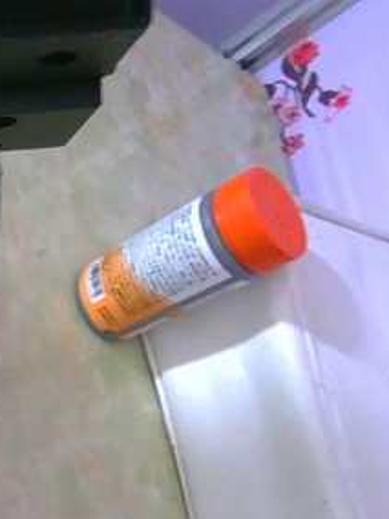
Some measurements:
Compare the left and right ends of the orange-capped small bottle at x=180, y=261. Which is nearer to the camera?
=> the right end
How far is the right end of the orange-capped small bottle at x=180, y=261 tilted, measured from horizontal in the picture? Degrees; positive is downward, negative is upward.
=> -28
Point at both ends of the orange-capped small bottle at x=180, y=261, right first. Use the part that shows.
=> x=294, y=200 and x=82, y=314
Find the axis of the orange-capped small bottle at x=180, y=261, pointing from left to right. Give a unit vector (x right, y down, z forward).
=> x=0.80, y=-0.43, z=-0.41
